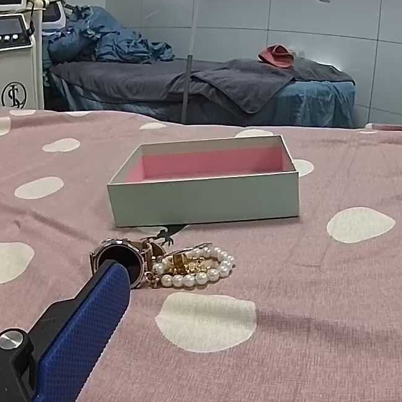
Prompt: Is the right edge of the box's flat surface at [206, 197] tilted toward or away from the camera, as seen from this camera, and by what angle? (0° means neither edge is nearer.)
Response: toward by 4 deg

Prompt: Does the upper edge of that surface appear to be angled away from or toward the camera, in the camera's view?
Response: toward

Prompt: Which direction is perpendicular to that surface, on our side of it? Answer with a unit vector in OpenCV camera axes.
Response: (-0.08, 0.42, -0.90)

